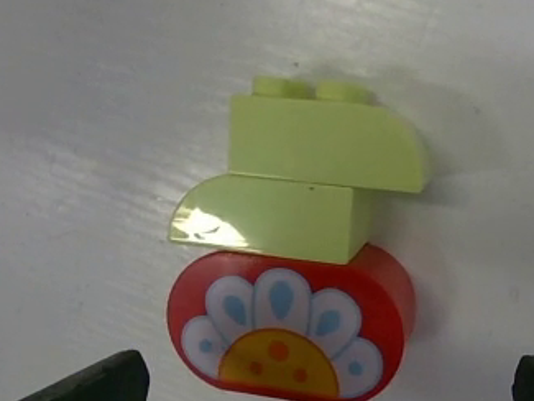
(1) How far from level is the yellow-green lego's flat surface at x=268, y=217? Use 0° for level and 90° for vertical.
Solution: 5°
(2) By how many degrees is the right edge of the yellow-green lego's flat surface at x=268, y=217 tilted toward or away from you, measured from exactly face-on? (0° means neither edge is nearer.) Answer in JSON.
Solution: {"direction": "toward", "degrees": 18}
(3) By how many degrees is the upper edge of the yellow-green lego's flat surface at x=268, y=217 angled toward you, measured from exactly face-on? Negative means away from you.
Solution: 4
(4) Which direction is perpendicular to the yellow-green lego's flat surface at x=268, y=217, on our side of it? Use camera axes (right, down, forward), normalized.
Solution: (-0.32, 0.05, -0.95)
